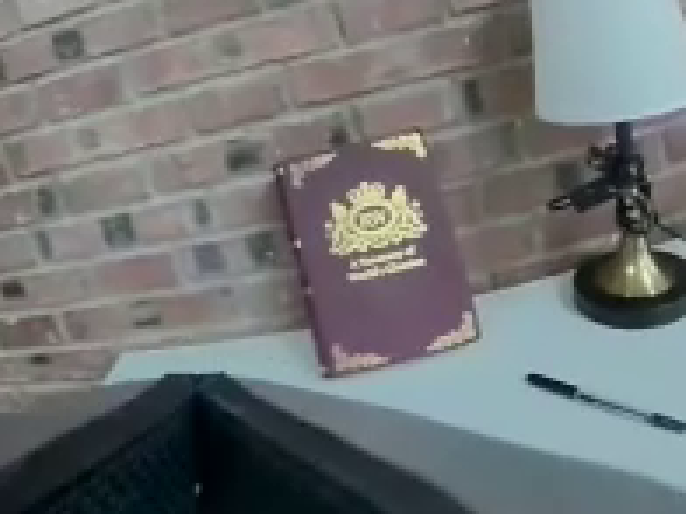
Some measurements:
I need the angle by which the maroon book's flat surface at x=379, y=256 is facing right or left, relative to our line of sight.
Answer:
right by 8°
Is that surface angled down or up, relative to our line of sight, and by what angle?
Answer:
up by 2°
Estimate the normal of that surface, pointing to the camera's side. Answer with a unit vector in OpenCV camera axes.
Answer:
[0.07, -0.04, -1.00]
